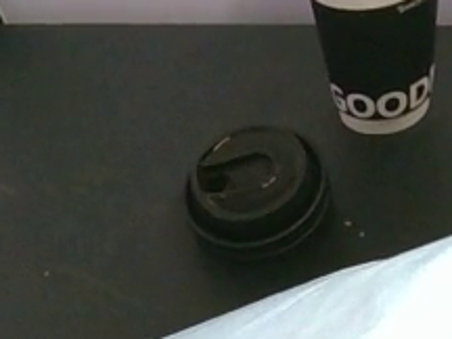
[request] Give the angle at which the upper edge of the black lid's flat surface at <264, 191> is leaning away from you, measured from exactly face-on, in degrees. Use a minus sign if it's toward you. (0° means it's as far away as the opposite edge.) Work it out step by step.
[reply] Normal (right, down, forward): [-0.28, -0.65, -0.71]
Result: 41
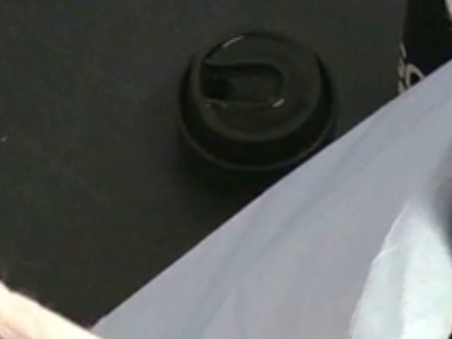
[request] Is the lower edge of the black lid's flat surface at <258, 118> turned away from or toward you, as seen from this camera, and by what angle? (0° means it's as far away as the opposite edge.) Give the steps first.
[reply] Normal (right, down, forward): [-0.03, -0.57, -0.82]
Result: 38° toward
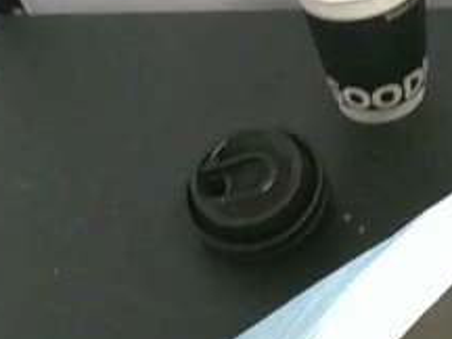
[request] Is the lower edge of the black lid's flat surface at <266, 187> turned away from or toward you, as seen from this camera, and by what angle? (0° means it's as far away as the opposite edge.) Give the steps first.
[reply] Normal (right, down, forward): [-0.34, -0.58, -0.75]
Result: 36° toward
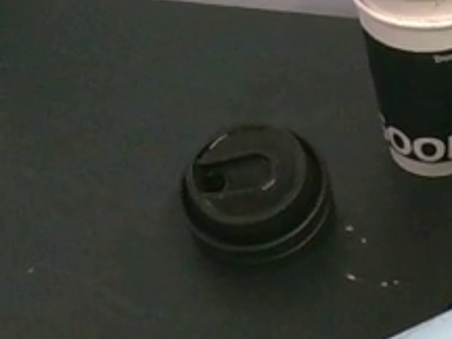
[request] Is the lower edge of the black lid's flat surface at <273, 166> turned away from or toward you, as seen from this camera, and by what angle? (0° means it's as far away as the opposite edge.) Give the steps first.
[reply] Normal (right, down, forward): [-0.27, -0.64, -0.72]
Result: 41° toward
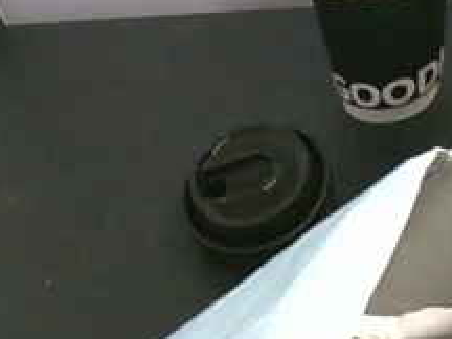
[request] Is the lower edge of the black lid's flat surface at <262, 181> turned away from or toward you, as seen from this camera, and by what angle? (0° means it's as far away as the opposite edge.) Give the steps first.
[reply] Normal (right, down, forward): [-0.31, -0.61, -0.73]
Result: 39° toward
